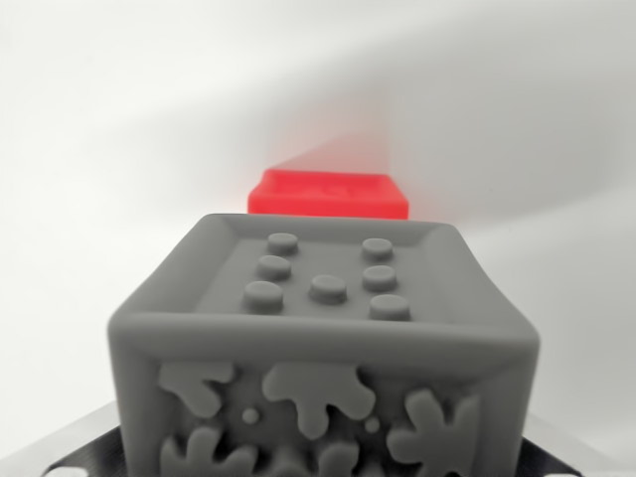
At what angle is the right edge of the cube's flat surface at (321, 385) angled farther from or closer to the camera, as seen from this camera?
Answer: 0°.
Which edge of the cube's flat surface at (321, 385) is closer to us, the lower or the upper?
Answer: Upper.
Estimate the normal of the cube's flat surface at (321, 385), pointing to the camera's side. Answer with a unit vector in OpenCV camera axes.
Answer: x=-0.01, y=0.32, z=-0.95
